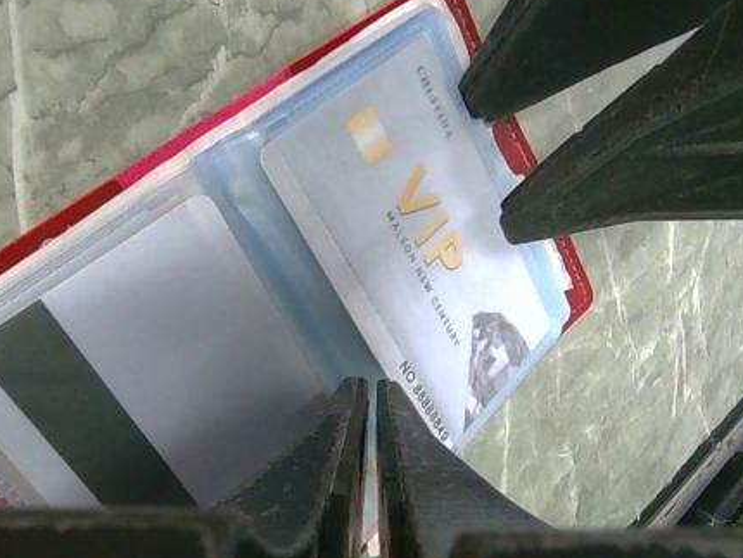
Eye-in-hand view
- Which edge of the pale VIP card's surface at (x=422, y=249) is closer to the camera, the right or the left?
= the left edge
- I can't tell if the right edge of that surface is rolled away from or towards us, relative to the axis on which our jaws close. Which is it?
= away from us
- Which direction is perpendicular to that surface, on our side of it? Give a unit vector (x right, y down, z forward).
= [0.59, 0.01, -0.81]
